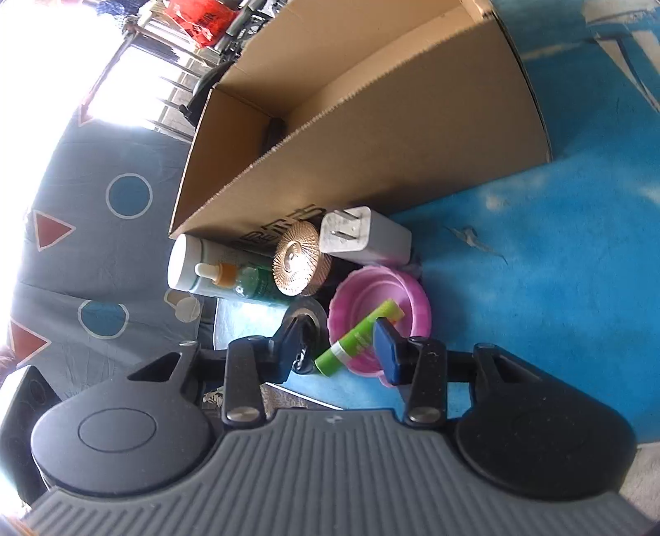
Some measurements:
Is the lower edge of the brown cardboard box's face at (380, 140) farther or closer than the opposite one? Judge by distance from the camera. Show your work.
Normal (right, down, forward): (0.00, 0.97, -0.25)
Result: Farther.
